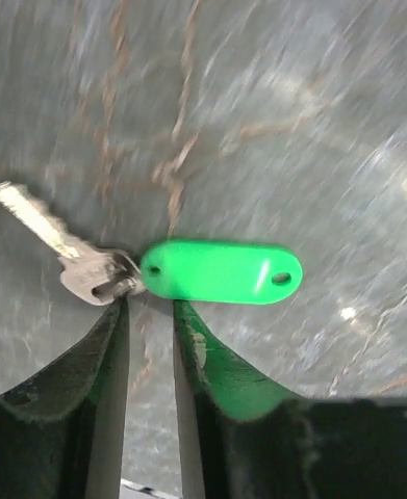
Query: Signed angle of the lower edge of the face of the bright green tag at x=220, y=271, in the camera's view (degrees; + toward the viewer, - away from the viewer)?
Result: -41
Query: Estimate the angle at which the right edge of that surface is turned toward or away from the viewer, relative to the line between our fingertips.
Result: toward by 2°
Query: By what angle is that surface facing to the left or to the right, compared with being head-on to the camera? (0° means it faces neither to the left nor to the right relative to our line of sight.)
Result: right by 6°
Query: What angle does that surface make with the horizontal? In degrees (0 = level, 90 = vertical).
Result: 3°
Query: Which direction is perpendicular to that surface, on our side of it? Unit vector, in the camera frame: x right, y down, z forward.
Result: (0.05, 0.62, -0.78)
